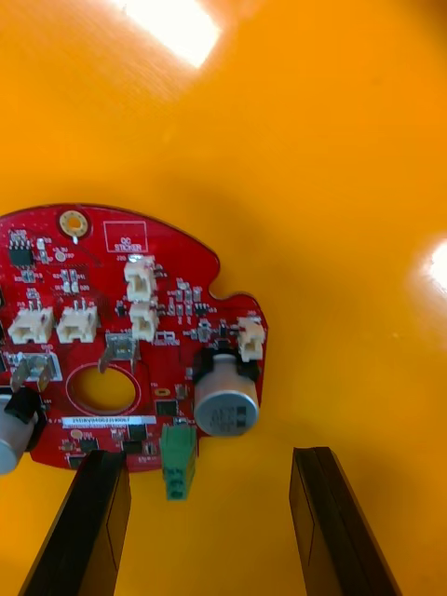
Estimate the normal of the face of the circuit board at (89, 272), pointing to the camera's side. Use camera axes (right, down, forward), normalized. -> x=0.06, y=0.49, z=-0.87
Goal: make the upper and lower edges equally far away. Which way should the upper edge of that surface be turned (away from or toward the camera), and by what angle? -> turn it away from the camera by 26 degrees
